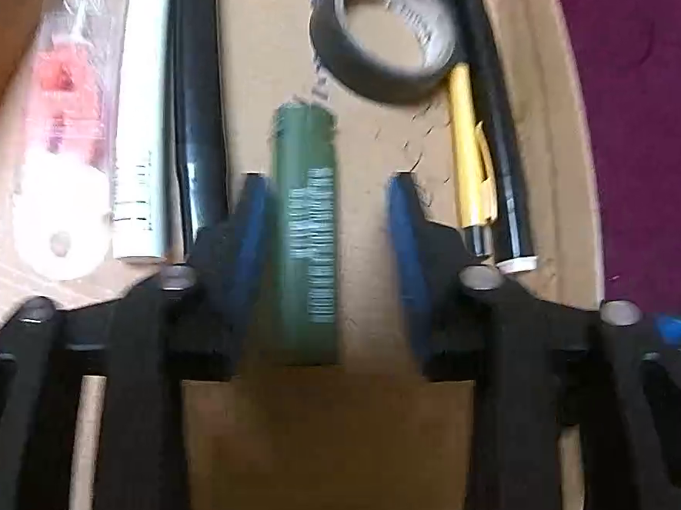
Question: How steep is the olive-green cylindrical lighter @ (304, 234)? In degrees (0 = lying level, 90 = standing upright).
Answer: 2 degrees

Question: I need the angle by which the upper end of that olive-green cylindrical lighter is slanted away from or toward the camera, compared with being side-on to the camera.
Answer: away by 11 degrees

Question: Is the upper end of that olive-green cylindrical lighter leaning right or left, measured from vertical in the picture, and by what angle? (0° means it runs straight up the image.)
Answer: 0 degrees

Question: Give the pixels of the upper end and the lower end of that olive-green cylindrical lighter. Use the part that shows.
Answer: (305, 101) and (304, 365)

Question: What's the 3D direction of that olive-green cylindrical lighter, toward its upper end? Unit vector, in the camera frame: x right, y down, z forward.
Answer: [-0.02, -0.99, 0.13]

